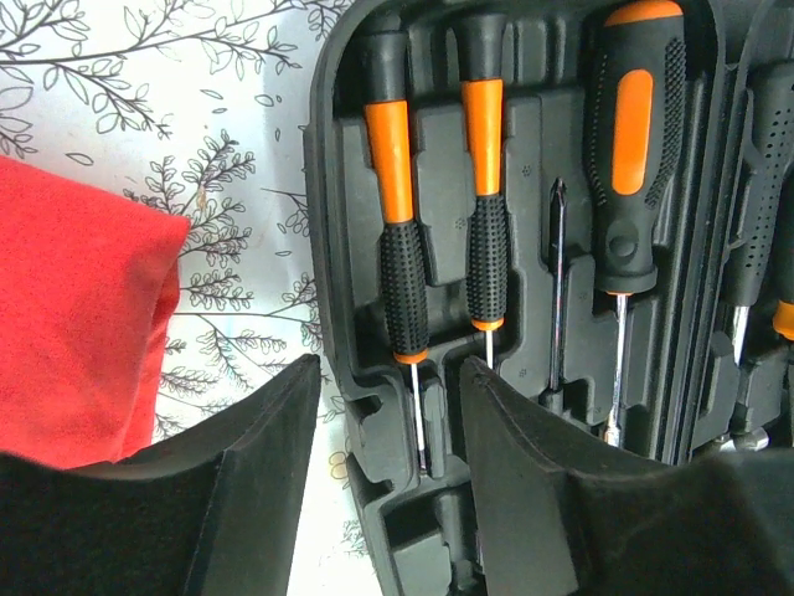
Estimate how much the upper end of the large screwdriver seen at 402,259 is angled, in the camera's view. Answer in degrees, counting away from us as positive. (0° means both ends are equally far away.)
-20
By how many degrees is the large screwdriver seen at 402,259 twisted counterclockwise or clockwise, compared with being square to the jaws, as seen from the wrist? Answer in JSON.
{"direction": "CCW", "degrees": 6}
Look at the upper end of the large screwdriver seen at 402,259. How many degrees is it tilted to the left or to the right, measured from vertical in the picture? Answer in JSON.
{"direction": "left", "degrees": 5}
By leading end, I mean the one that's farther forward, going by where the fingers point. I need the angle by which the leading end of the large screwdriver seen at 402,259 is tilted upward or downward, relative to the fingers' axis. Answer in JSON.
{"direction": "up", "degrees": 62}
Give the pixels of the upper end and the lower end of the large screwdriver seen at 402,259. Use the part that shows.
381,32 and 422,470
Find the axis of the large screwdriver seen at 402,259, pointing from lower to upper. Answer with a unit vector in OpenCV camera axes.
(-0.09, -0.93, -0.36)
